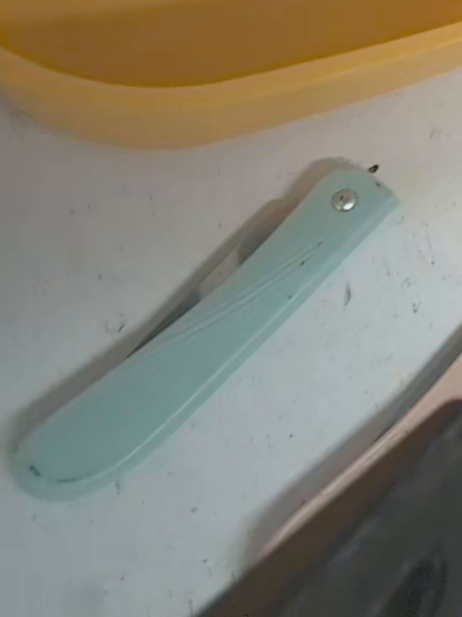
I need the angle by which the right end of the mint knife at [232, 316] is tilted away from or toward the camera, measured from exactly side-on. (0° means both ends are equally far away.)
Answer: away from the camera by 5 degrees
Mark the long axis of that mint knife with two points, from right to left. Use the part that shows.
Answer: [378, 177] and [40, 501]
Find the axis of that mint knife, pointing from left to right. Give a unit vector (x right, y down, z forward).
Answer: [0.70, -0.70, 0.09]
